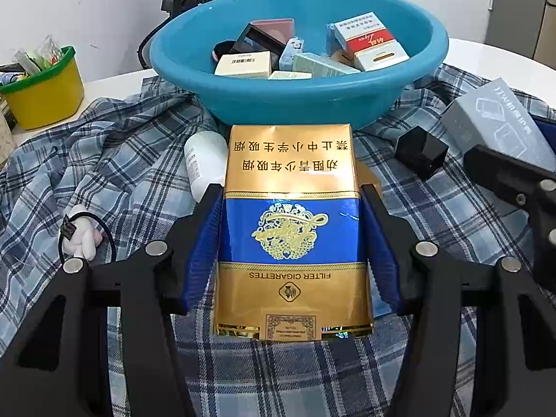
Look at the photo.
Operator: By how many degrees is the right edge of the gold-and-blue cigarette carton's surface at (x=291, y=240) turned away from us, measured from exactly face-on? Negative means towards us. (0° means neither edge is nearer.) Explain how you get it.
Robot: Normal (right, down, forward): [-0.05, -0.30, -0.95]
Result: 0
